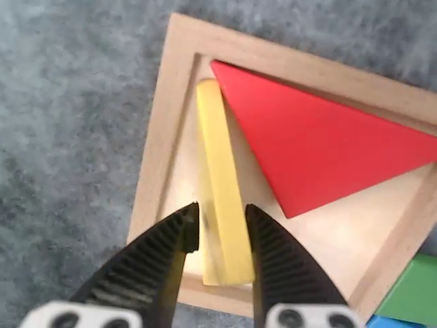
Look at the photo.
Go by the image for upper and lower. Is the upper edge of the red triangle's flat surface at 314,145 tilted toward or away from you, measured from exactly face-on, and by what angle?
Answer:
Toward by 21 degrees
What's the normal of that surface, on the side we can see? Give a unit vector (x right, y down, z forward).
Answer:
[-0.07, 0.40, -0.91]
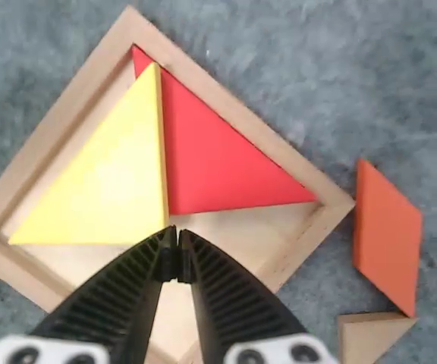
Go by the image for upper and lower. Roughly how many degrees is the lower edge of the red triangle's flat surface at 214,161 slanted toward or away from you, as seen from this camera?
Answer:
Away by 4 degrees
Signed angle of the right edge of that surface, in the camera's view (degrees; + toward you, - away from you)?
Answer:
-3
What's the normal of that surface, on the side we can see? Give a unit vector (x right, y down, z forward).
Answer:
[0.07, 0.13, -0.99]
